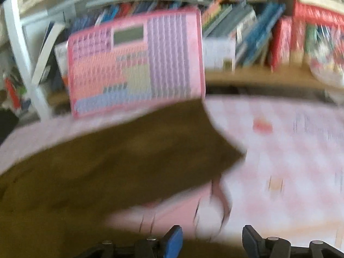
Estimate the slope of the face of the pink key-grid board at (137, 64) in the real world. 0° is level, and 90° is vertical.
64°
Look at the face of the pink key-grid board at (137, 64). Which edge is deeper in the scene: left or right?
the left edge
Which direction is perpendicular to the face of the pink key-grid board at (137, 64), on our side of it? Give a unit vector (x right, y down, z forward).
[-0.08, 0.17, -0.98]
